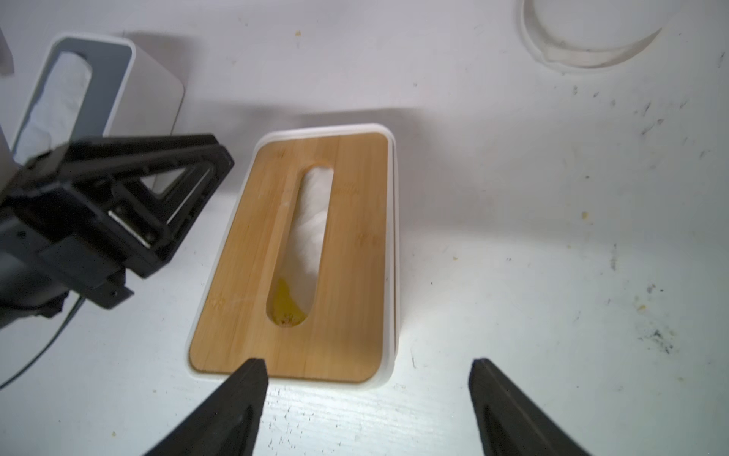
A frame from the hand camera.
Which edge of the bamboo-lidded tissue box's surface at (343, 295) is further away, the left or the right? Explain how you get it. Normal (right, down, forward): x=-0.17, y=-0.28, z=-0.94
Result: the left edge
